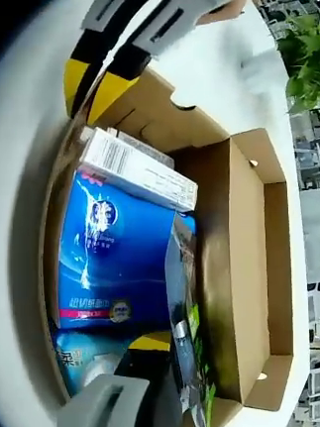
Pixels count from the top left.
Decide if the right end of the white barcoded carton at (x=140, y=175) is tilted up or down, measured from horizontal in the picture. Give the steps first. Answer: Ends: right (x=196, y=203); left (x=85, y=148)
Result: down
